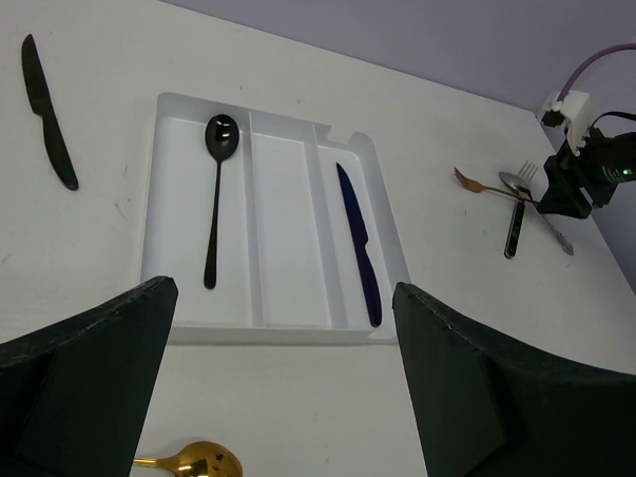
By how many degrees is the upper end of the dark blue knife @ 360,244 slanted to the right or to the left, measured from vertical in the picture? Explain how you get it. Ends: upper 341,162; lower 378,326
Result: 13 degrees left.
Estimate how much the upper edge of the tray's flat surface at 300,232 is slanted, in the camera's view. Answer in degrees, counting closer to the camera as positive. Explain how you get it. Normal (right, down, forward): x=0.39, y=-0.51, z=-0.77
Result: -34
